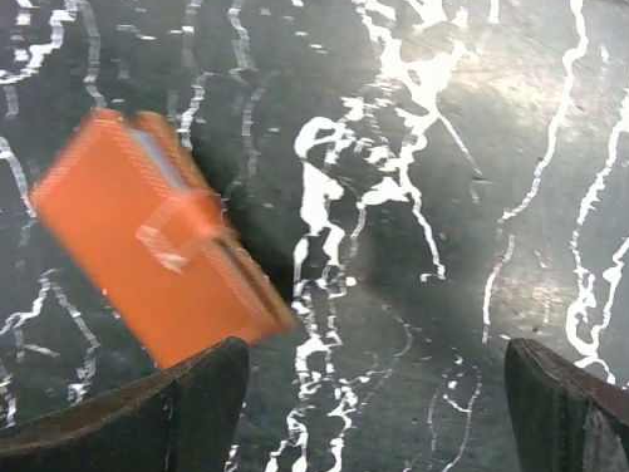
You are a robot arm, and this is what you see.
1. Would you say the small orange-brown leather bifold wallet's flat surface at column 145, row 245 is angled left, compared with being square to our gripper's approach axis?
yep
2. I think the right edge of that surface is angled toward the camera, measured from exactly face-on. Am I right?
yep
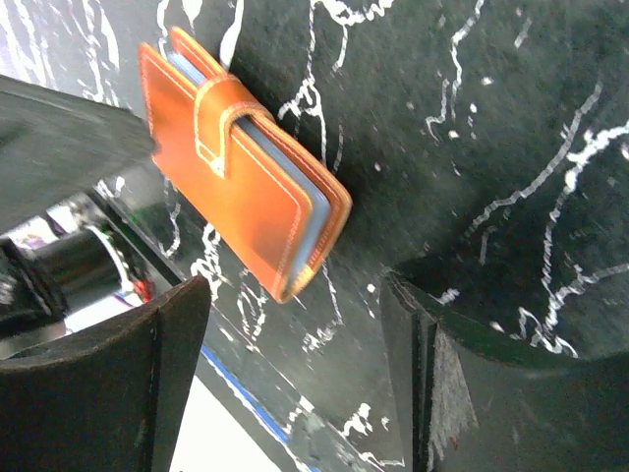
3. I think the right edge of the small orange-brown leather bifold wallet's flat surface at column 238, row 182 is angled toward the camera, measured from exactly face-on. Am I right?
yep
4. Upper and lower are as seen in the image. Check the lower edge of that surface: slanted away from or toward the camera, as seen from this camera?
away from the camera
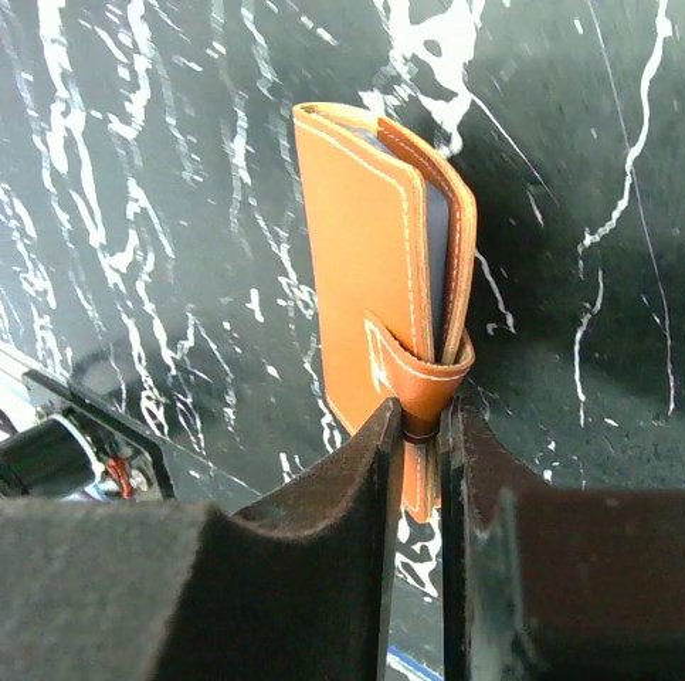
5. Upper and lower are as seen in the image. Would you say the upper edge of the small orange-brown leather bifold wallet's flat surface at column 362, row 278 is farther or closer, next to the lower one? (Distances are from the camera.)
closer
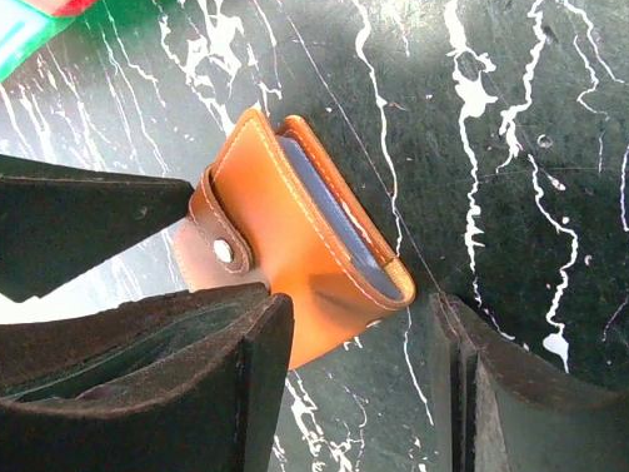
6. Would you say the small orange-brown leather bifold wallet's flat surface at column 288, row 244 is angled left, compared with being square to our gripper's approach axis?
yep
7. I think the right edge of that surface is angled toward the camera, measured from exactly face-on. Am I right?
yep
